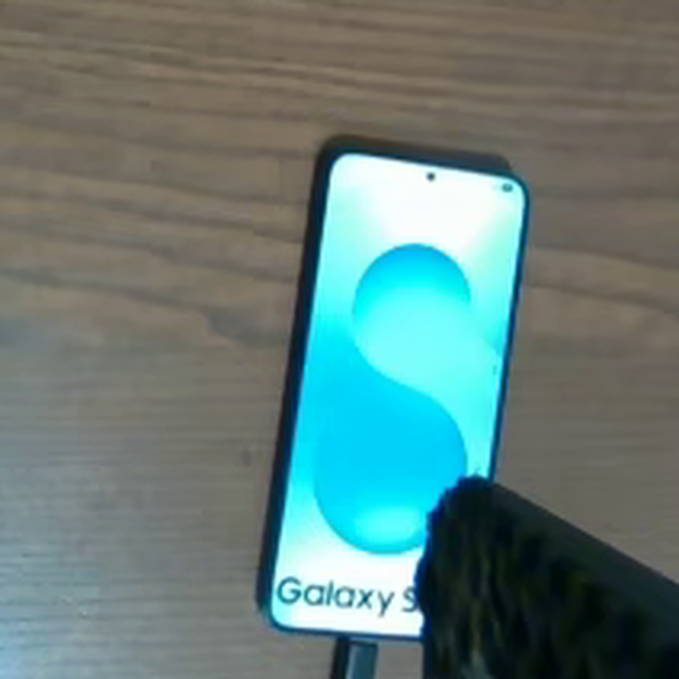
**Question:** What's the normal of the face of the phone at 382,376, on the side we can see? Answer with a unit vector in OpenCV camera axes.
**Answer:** (0.48, 0.14, -0.87)

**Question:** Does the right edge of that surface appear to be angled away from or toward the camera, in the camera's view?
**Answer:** Away

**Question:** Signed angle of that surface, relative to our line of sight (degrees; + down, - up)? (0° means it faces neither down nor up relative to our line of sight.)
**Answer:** 11

